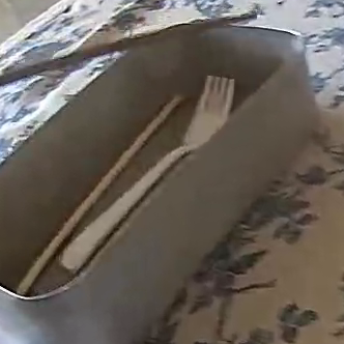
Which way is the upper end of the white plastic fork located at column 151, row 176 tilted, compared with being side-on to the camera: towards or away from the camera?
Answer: away
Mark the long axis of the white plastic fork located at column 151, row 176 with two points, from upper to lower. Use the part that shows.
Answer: column 242, row 89 and column 66, row 269
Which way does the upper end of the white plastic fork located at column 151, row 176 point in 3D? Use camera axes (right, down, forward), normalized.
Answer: (0.63, -0.63, 0.45)
